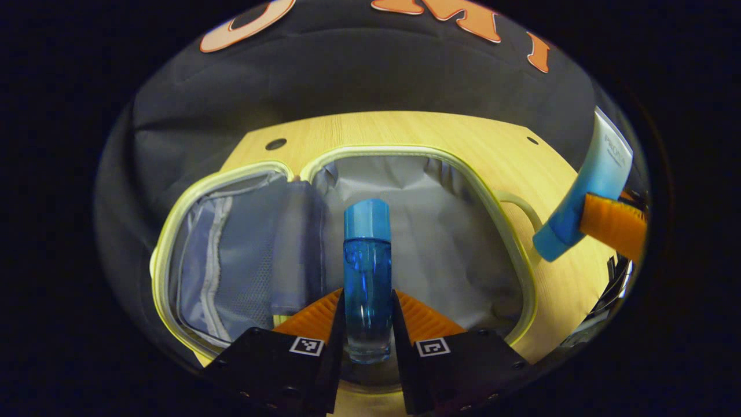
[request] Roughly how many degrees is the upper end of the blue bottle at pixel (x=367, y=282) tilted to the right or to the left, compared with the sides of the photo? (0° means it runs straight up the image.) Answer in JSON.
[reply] {"direction": "none", "degrees": 0}
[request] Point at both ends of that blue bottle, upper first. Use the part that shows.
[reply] (x=367, y=199) and (x=368, y=363)
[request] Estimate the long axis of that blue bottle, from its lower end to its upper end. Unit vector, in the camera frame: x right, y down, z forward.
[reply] (-0.01, -0.93, 0.36)
